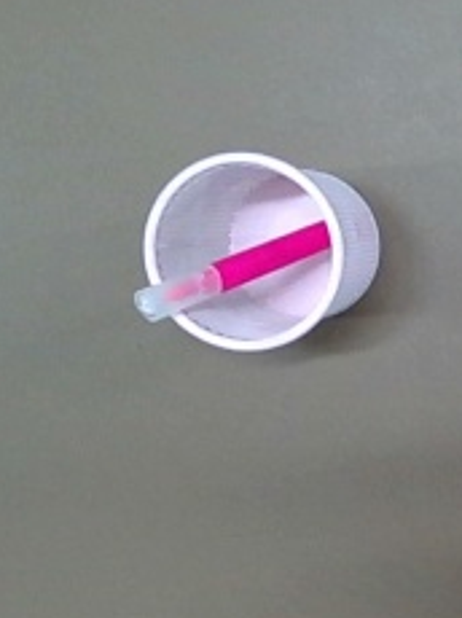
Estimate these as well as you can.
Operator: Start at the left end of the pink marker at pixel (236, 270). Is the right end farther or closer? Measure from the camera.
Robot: farther
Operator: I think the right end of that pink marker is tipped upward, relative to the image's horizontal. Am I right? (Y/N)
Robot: Y
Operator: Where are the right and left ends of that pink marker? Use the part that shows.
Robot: (330, 232) and (138, 311)
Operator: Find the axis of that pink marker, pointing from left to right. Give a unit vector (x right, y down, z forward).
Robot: (0.76, -0.36, 0.54)
